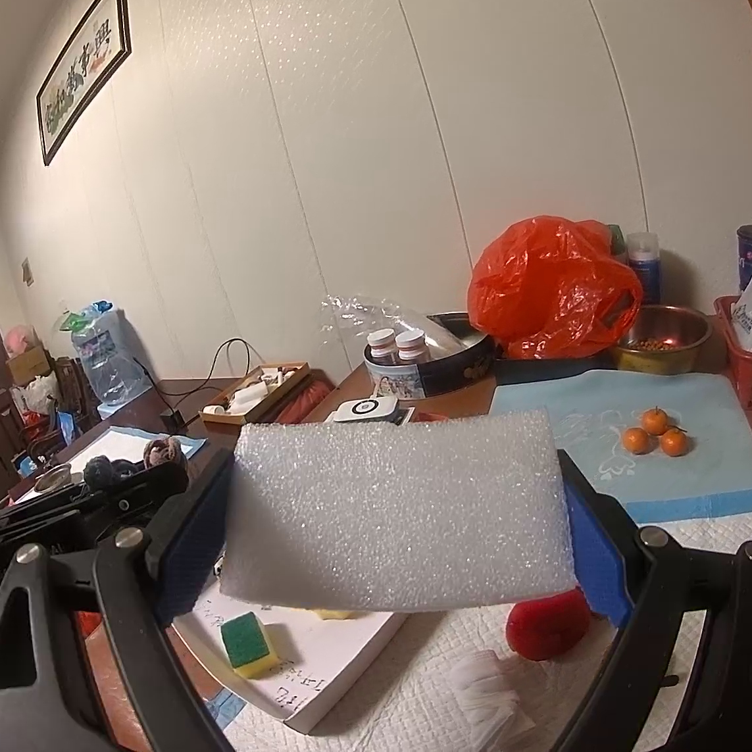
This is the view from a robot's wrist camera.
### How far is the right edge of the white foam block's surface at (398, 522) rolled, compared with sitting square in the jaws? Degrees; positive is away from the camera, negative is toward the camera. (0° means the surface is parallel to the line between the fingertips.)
-5

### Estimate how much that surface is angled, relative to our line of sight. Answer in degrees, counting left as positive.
5

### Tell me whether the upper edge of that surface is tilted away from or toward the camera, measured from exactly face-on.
away

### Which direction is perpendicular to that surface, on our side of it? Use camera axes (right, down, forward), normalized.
x=-0.13, y=-0.48, z=-0.87

